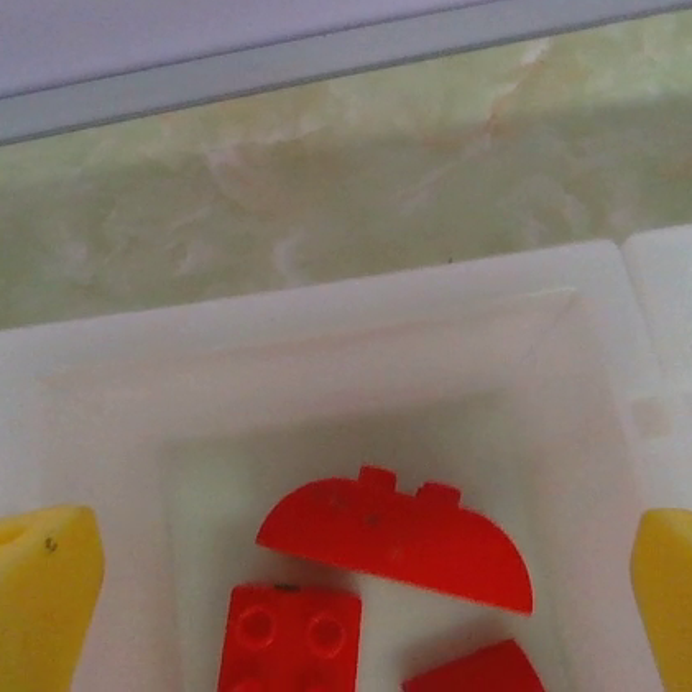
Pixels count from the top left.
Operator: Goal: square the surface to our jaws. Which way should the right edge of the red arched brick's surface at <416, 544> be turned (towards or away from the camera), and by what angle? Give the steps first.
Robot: Normal (right, down, forward): [0.00, -0.32, -0.95]
Line between the fingertips: [1.00, 0.01, -0.04]
Result: turn it 2 deg towards the camera
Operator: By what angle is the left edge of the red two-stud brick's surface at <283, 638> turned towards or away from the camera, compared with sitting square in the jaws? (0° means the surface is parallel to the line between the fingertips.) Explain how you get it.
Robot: Normal (right, down, forward): [0.04, -0.28, -0.96]
Line between the fingertips: [1.00, 0.01, -0.04]
Result: 4 deg towards
